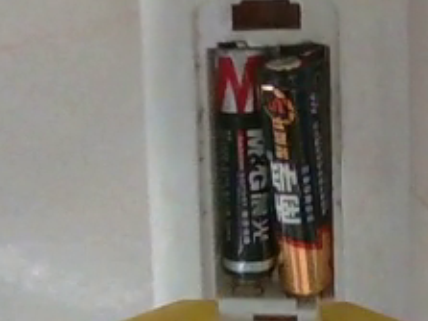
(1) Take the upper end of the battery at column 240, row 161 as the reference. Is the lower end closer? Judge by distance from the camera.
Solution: No
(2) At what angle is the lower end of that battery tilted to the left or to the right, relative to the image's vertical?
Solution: 5 deg right
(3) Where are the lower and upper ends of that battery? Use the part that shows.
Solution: column 252, row 281 and column 230, row 45
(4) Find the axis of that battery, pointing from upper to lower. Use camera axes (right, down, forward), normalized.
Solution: (0.10, 0.97, 0.24)
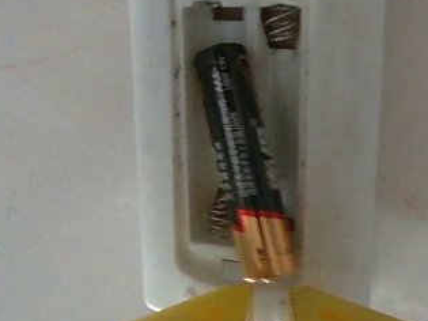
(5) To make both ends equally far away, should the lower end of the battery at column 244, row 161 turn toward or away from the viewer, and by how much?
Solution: Turn it 6 deg toward the viewer
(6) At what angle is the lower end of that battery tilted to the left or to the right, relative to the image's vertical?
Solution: 13 deg right
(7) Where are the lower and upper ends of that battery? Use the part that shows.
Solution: column 271, row 280 and column 218, row 44
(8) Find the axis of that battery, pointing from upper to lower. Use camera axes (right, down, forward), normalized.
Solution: (0.22, 0.97, 0.09)
